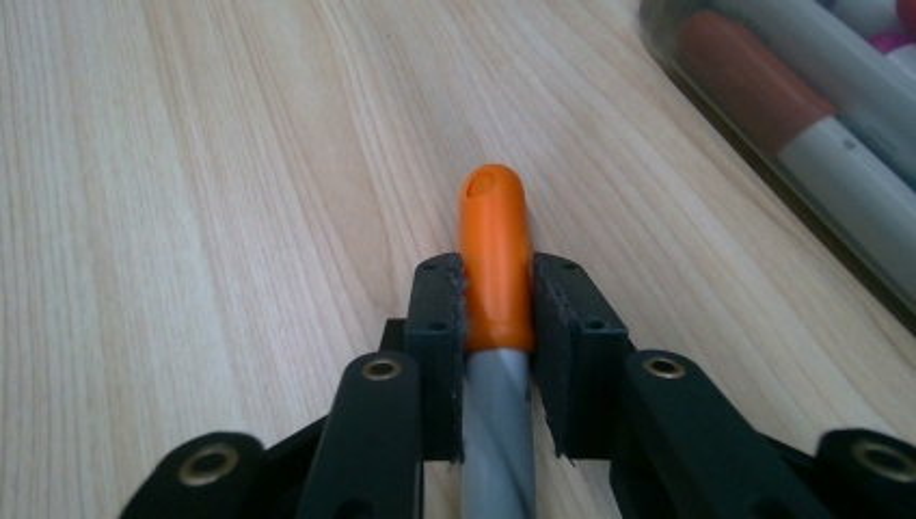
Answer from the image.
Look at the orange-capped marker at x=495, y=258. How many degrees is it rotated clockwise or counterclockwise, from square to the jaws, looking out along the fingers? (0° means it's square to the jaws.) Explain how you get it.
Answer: Ends: upper x=490, y=165; lower x=500, y=352
Axis, lower to upper (right, down, forward): (-0.01, -0.90, 0.44)
Fingers: (-0.01, -0.31, 0.95)
Result: counterclockwise by 1°
